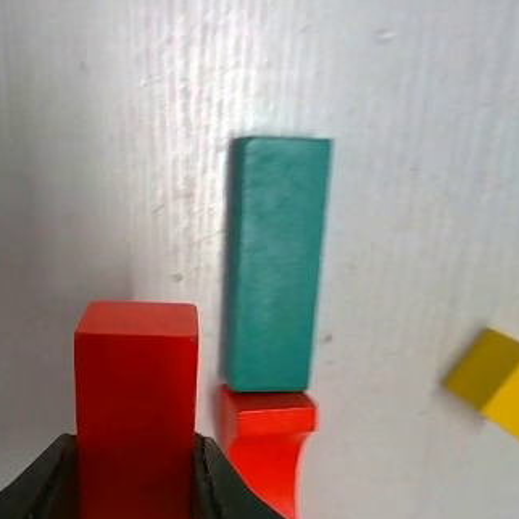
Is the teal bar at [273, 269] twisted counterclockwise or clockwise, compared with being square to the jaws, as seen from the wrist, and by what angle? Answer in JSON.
{"direction": "none", "degrees": 0}
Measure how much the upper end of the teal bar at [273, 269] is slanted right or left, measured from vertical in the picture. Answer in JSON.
{"direction": "right", "degrees": 3}
